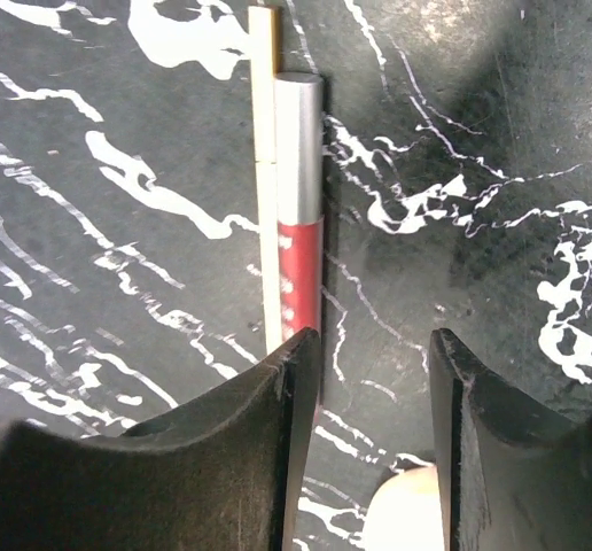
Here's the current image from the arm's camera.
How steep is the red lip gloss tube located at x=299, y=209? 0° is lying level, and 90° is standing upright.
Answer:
0 degrees.
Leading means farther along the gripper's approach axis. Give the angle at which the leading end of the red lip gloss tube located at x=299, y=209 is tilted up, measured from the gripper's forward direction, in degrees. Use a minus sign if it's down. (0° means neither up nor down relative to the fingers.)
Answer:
72
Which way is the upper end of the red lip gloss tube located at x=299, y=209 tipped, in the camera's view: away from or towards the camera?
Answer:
Towards.
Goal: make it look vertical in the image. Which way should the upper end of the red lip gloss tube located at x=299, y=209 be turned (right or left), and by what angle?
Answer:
Turn it 2 degrees right.
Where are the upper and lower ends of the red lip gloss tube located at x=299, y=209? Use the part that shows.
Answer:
x=295, y=73 and x=303, y=337
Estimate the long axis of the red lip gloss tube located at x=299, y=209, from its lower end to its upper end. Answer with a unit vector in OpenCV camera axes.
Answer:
(-0.03, -0.85, -0.53)
